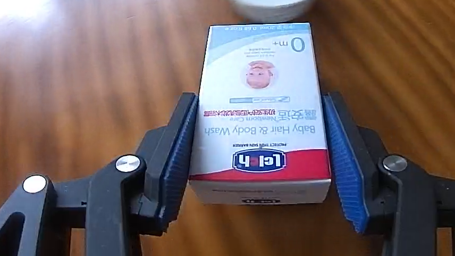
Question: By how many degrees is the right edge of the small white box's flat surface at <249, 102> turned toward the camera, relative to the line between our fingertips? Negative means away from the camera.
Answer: 4

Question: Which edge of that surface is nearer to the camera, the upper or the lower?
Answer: the lower edge

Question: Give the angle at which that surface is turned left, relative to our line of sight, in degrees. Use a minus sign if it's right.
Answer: 5

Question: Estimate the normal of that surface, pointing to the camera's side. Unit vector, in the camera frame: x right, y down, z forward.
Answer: (-0.12, -0.47, -0.87)

